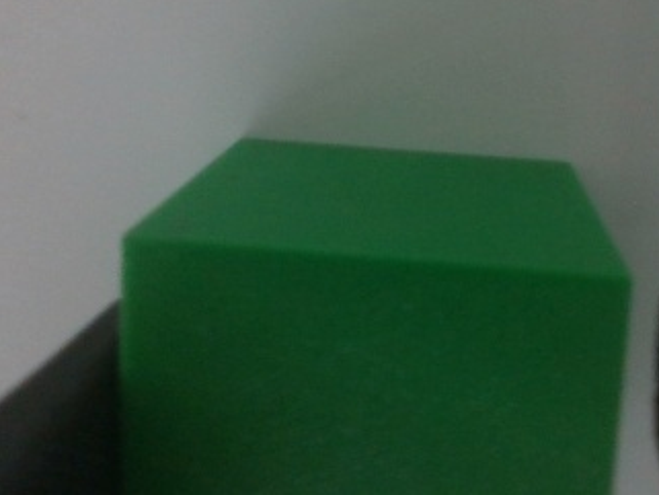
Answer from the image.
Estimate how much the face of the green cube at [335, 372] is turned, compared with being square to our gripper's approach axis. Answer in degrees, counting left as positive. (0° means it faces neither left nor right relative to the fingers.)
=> 3
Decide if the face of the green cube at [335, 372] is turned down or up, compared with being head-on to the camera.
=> Down.
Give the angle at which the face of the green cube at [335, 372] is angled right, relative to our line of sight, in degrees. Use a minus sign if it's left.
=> -7
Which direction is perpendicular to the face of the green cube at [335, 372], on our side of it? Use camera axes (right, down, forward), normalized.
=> [-0.12, 0.25, -0.96]
